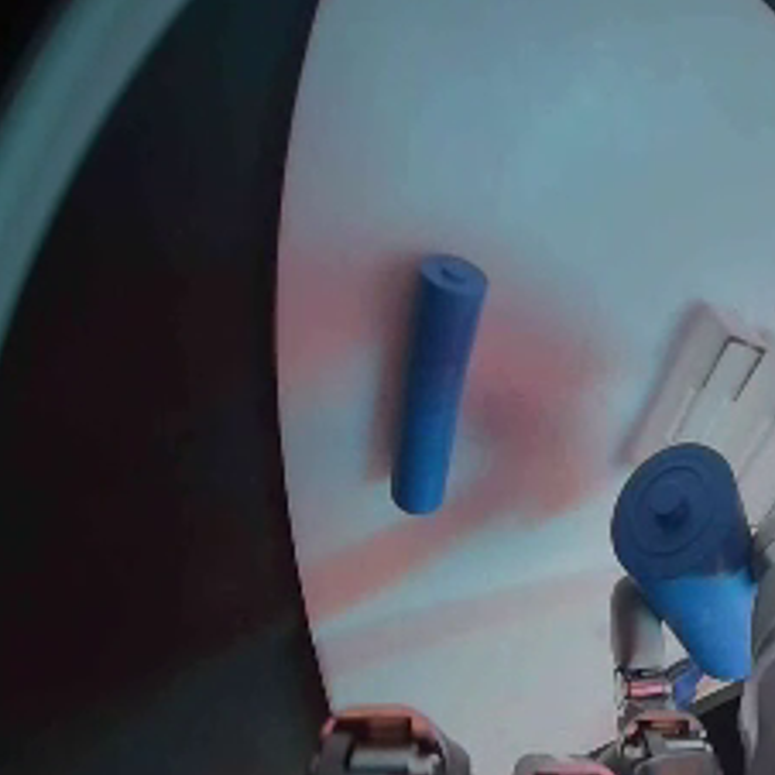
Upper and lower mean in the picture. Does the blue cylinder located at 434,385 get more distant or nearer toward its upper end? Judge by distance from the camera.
Nearer
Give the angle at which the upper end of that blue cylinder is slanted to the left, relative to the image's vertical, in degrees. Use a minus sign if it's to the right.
-9
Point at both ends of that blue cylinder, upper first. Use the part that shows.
459,257 and 419,513
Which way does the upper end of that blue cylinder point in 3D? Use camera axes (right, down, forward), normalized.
[0.07, -0.84, -0.54]
